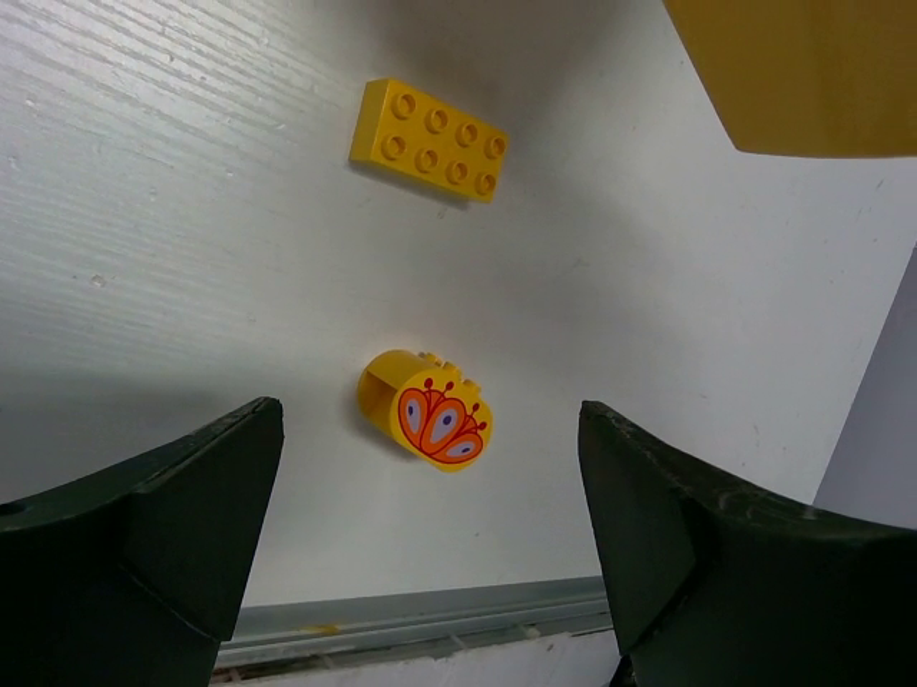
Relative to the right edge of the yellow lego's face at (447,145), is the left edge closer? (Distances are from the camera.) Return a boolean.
true
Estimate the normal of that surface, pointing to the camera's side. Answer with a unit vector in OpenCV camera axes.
x=0.57, y=0.28, z=-0.77
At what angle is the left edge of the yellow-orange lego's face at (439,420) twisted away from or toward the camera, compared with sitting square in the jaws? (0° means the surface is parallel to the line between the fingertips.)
toward by 35 deg
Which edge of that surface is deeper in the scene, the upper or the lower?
lower
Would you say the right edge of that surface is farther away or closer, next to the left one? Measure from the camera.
farther away
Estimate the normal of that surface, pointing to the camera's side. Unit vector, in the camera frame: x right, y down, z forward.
x=0.59, y=0.25, z=-0.77
